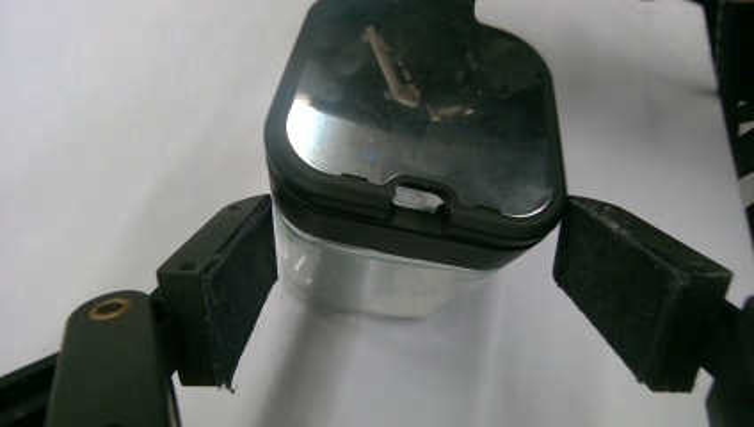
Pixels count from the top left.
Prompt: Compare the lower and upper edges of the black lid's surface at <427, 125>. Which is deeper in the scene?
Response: upper

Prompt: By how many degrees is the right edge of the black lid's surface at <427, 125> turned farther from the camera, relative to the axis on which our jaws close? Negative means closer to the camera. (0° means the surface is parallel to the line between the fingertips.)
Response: 9

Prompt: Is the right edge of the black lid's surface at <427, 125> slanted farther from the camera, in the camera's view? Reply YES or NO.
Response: YES

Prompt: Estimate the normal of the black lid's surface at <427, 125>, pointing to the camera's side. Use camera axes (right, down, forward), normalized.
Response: (0.16, -0.40, -0.90)

